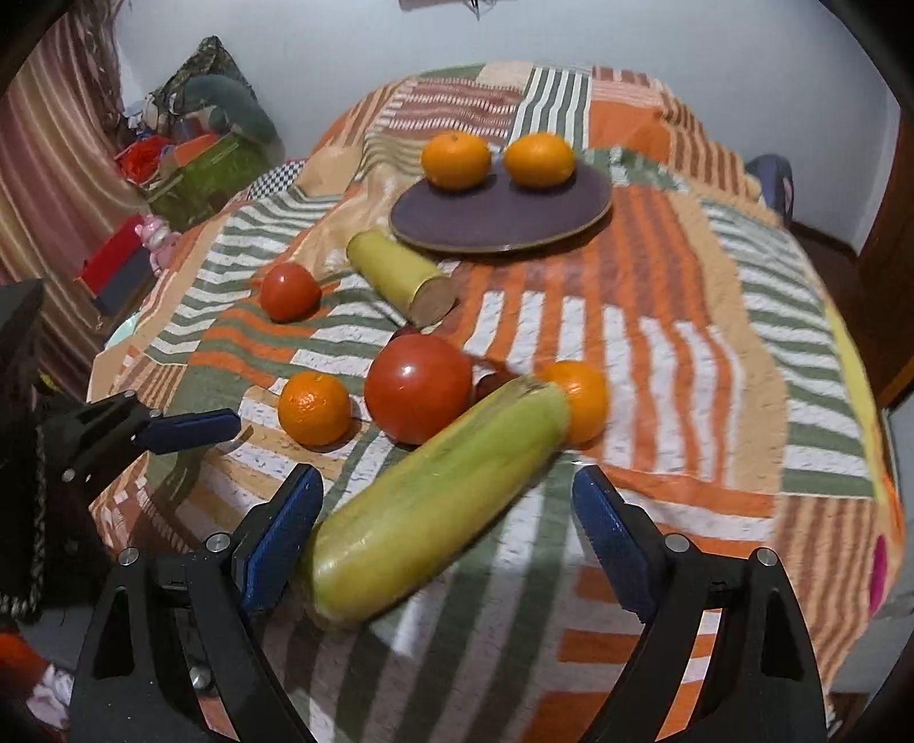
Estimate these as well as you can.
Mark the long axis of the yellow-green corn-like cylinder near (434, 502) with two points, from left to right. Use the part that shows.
(305, 608) and (556, 385)
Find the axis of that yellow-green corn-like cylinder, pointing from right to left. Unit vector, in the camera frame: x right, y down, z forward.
(-0.71, 0.56, -0.43)
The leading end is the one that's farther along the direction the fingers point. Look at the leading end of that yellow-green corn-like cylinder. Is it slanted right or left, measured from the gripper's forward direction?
Right.
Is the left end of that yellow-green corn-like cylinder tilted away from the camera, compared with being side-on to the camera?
No.
